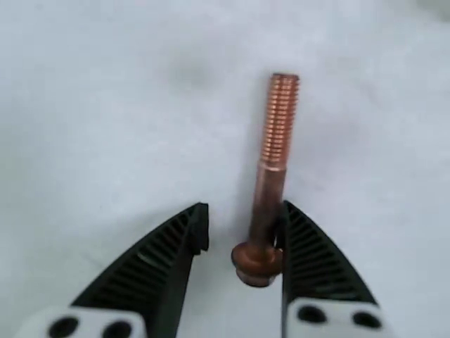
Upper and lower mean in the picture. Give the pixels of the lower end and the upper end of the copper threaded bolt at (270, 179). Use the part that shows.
(253, 286) and (287, 74)
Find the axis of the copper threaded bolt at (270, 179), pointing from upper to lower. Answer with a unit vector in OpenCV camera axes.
[-0.10, 0.93, 0.34]
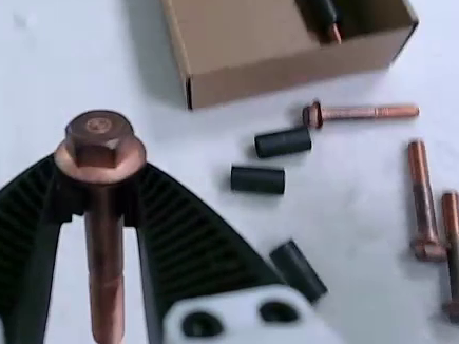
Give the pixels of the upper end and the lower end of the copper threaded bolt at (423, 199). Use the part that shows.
(415, 140) and (430, 261)
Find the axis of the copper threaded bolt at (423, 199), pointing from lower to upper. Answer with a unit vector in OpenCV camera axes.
[0.09, -0.92, 0.39]
